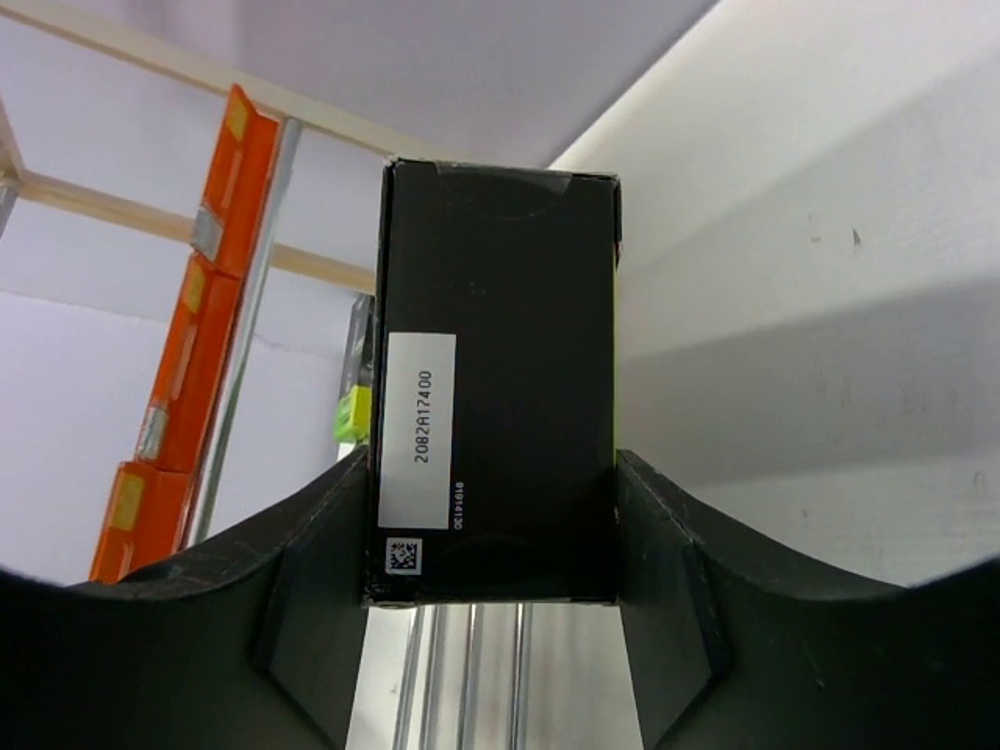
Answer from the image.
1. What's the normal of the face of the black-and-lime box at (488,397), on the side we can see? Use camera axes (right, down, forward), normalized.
[0.09, -0.14, -0.99]
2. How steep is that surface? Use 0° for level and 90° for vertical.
70°
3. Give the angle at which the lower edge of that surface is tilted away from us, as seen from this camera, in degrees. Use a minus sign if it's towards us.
-6
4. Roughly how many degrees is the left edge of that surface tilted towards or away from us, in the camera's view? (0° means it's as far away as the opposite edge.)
towards by 4°
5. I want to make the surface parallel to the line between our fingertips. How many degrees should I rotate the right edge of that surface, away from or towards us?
turn it towards us by 4°
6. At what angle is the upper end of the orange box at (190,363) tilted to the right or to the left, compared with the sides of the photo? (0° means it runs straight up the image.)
right by 14°
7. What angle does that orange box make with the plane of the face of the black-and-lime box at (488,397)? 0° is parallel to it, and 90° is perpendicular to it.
14°
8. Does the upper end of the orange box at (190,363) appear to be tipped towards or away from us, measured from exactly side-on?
away
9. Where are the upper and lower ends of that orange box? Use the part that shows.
(216,259) and (164,471)
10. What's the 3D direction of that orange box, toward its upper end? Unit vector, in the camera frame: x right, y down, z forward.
[0.04, -0.93, 0.38]
